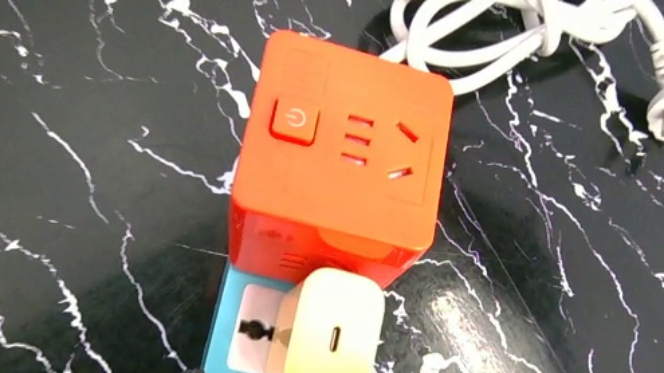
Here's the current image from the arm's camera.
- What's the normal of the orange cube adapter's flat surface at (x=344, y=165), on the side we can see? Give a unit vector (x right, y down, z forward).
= [0.19, -0.40, -0.90]
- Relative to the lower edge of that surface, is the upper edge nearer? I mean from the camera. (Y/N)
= N
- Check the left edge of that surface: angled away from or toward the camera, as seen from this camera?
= toward
